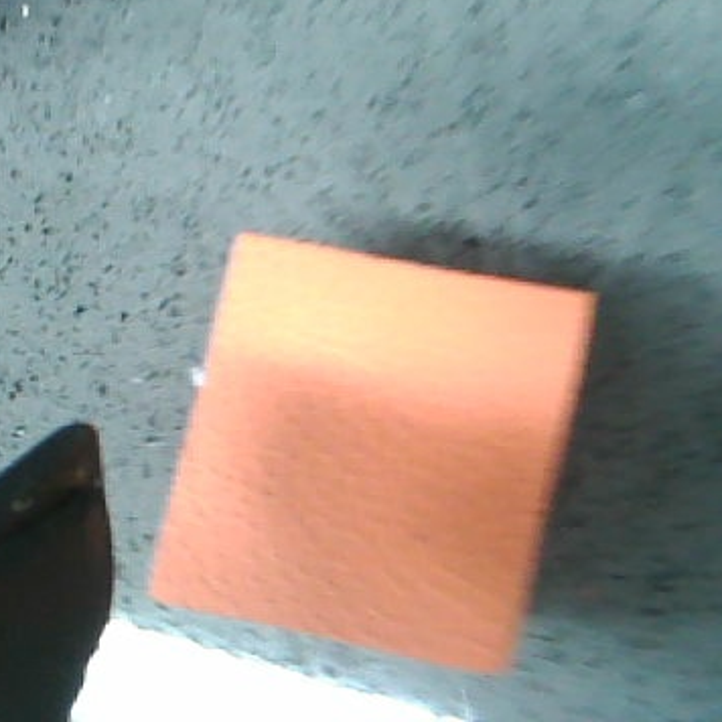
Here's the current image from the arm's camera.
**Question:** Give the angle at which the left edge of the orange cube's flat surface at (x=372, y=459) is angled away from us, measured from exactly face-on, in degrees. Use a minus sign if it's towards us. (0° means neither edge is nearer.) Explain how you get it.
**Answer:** Normal (right, down, forward): (-0.14, -0.05, -0.99)
Result: 7

